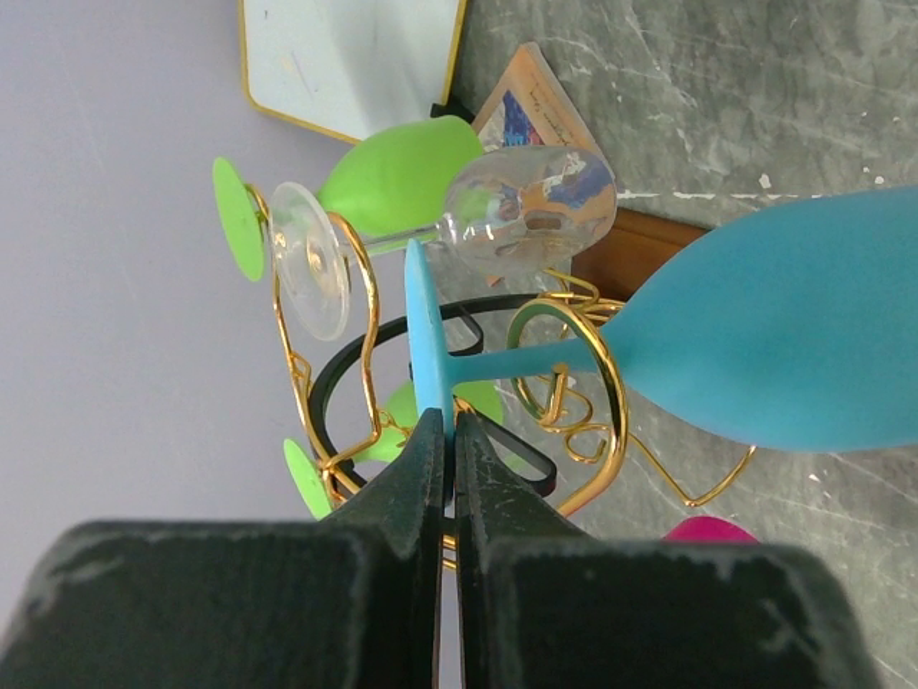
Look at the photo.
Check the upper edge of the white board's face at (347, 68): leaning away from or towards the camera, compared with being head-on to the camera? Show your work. Normal (right, down, forward): [-0.29, 0.63, -0.72]
Result: towards the camera
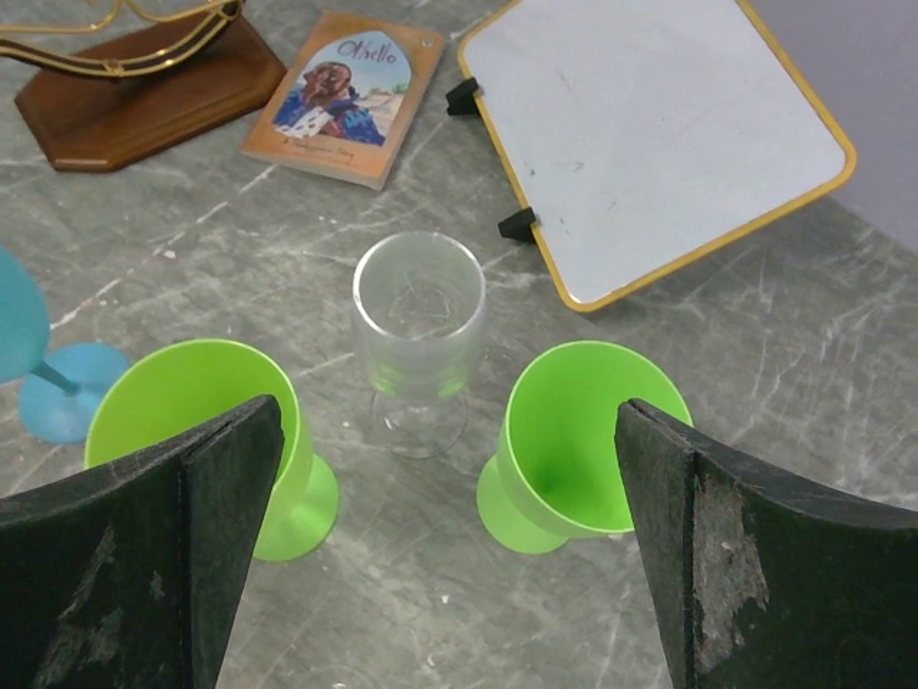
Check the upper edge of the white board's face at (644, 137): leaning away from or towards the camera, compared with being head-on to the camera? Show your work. Normal (right, down, forward): [-0.49, -0.18, -0.86]
Result: away from the camera
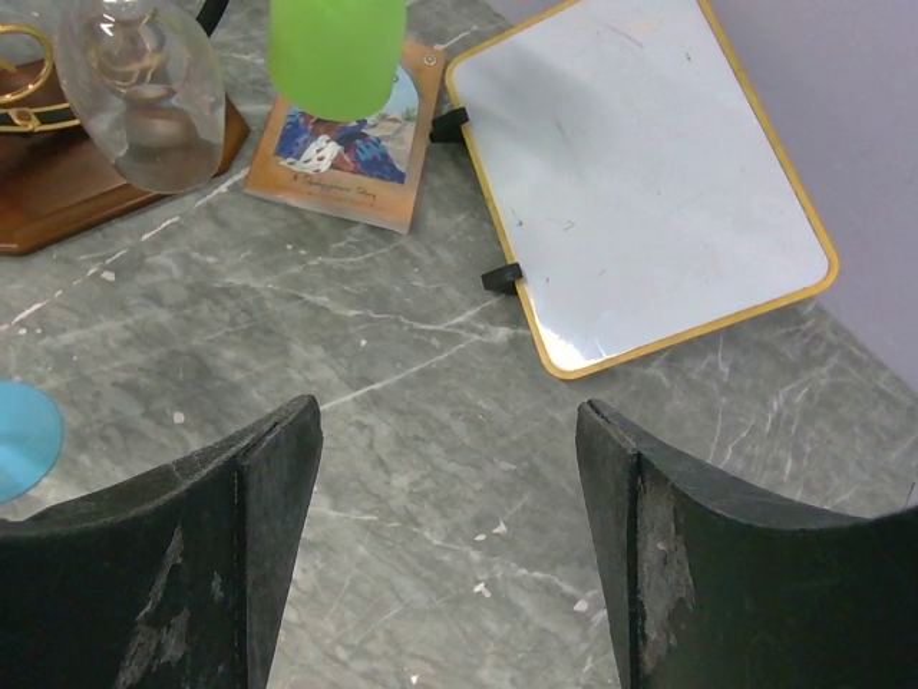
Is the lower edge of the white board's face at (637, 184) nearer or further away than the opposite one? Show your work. Normal (right, down, forward): [-0.32, -0.15, -0.93]
Result: nearer
